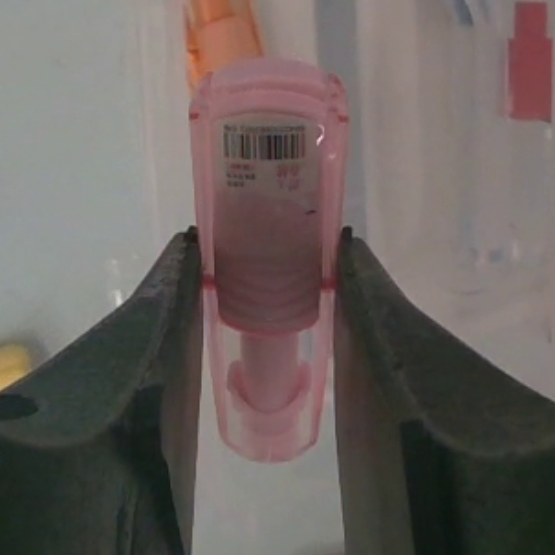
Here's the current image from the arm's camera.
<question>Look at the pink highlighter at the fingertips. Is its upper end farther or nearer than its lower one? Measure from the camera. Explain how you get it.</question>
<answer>Ends: upper 264,59; lower 270,460
Axis, lower to upper (right, down, forward): x=-0.01, y=-0.81, z=-0.59
Result: Nearer</answer>
